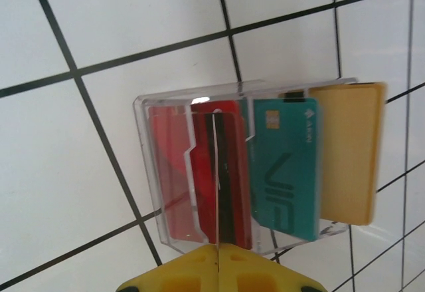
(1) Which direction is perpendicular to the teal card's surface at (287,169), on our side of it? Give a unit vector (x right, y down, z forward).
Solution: x=-0.59, y=0.26, z=-0.77
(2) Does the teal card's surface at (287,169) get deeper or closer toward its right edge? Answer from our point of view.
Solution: closer
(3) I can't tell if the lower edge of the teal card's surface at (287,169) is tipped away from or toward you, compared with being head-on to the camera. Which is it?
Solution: away from me
